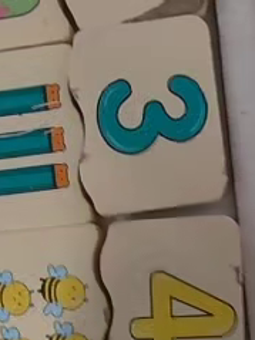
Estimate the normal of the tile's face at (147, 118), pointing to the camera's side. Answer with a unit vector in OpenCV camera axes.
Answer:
(-0.16, -0.20, -0.97)
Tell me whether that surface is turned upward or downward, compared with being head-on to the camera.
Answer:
up
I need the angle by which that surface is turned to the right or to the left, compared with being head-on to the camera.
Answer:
left by 7°
